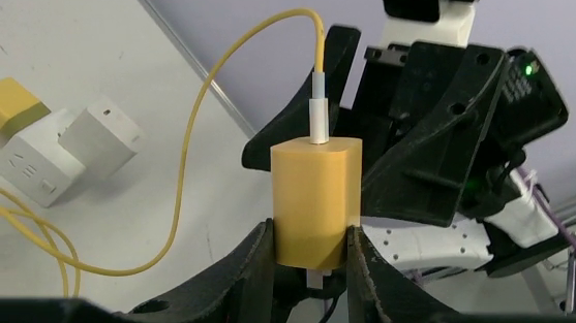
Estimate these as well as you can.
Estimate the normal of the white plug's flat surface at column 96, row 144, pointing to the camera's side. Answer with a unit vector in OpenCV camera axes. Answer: (-0.23, 0.51, -0.83)
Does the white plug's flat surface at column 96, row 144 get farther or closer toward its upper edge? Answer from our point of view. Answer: closer
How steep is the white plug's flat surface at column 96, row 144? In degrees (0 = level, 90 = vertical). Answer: 90 deg
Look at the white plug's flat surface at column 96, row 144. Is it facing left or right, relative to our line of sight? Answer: left
